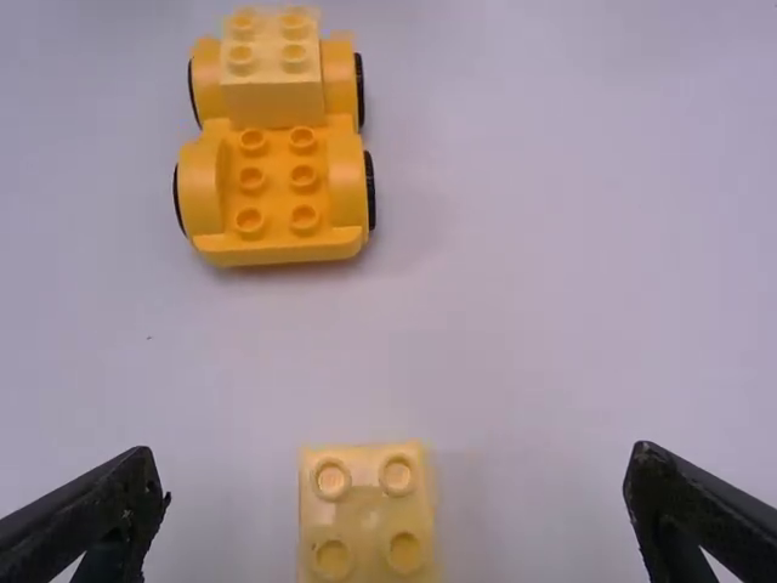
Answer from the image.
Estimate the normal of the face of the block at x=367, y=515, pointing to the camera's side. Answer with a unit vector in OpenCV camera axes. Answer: x=0.08, y=-0.47, z=-0.88
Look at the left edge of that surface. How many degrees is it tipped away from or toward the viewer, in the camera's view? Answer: 3° toward the viewer
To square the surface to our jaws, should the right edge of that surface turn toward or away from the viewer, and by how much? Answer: Turn it 6° toward the viewer
